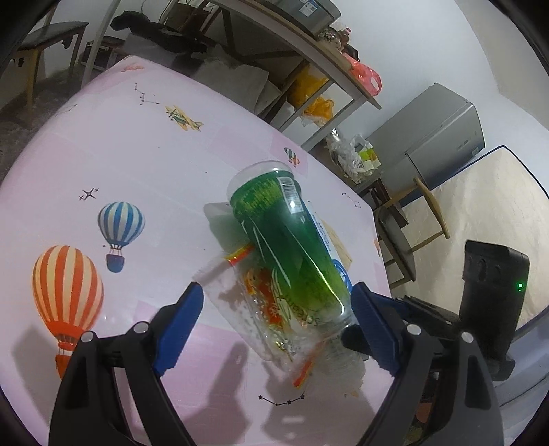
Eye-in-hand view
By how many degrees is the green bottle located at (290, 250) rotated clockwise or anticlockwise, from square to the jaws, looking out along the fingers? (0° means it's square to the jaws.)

Anticlockwise by 28°

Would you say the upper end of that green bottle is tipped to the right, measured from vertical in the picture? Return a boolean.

False

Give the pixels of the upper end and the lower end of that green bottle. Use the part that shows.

(250, 166) and (330, 335)

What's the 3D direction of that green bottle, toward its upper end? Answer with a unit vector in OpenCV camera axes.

(-0.41, -0.87, 0.26)

